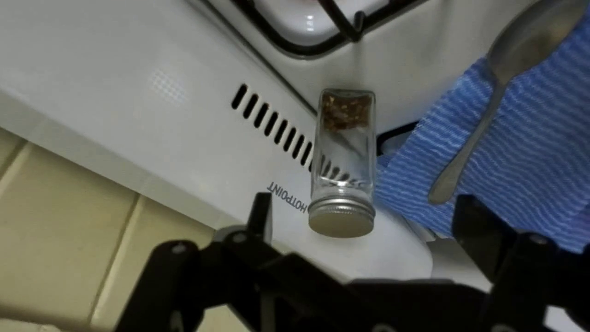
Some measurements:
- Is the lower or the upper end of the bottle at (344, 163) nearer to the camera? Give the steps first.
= Ends: lower (339, 237); upper (349, 89)
Axis, upper to lower (right, down, forward): [-0.13, 0.84, -0.52]
Result: the lower end
